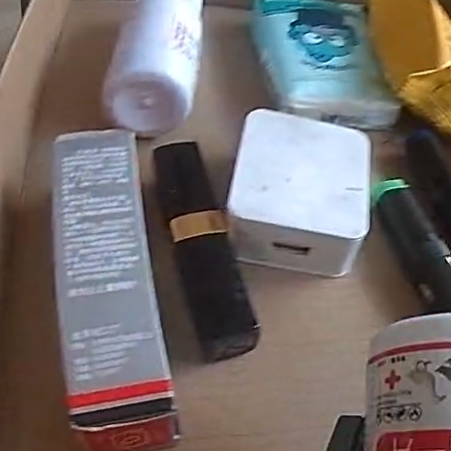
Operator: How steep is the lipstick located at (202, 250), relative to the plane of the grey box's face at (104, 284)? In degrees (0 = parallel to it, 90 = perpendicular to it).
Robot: 2 degrees
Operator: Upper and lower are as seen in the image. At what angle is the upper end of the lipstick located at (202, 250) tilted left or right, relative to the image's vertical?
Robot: Left by 17 degrees
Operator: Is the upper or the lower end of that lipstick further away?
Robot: Upper
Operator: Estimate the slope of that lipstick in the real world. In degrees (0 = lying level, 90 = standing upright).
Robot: 4 degrees
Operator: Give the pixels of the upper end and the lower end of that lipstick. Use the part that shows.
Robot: (173, 142) and (237, 357)
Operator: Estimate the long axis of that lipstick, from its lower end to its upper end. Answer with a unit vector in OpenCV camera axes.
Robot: (-0.27, -0.82, 0.51)
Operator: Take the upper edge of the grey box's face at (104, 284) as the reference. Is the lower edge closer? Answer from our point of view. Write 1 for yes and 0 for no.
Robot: 1
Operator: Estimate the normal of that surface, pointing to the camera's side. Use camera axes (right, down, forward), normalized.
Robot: (0.09, -0.58, -0.81)
